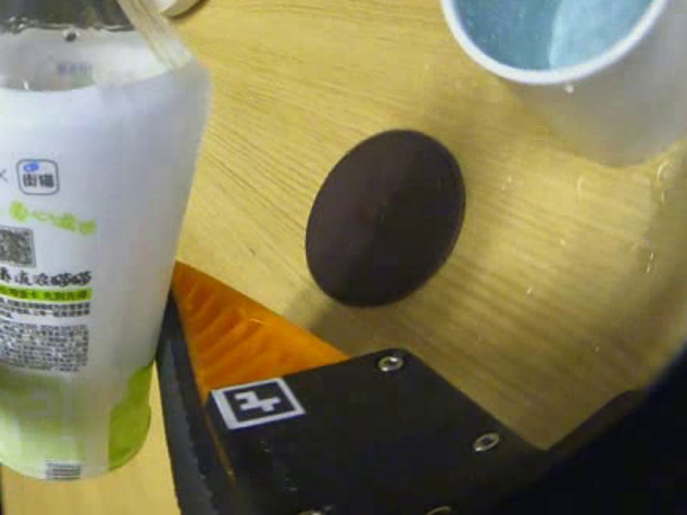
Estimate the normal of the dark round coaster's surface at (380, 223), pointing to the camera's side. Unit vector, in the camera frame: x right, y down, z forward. (-0.64, -0.06, -0.76)
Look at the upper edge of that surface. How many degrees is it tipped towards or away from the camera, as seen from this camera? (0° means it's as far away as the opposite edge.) Away from the camera by 7 degrees
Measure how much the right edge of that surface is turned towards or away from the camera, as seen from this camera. Towards the camera by 37 degrees
